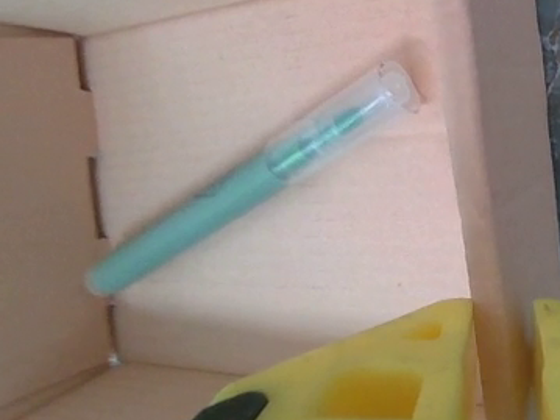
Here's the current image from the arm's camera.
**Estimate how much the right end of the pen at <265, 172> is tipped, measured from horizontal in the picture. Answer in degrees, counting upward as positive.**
34

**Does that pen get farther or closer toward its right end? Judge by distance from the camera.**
closer

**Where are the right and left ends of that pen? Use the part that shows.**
<408, 76> and <90, 290>

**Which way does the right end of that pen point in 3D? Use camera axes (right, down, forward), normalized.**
(0.62, -0.40, -0.68)

